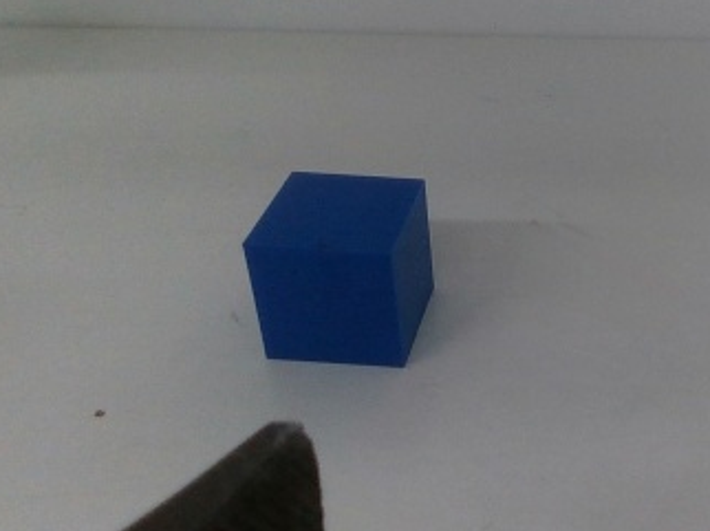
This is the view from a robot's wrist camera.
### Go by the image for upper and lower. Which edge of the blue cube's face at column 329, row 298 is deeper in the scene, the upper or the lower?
lower

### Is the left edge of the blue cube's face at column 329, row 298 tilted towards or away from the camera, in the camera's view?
away

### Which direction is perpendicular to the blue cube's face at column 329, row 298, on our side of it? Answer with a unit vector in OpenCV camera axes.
[-0.24, 0.61, -0.76]

